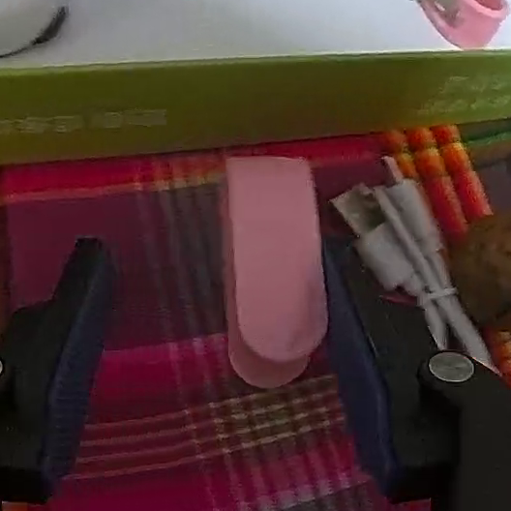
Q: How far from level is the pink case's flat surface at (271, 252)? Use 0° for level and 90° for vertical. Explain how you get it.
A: Normal (right, down, forward): [0.09, -0.32, -0.94]
Up: [0.25, -0.35, -0.90]
Result: 10 deg.
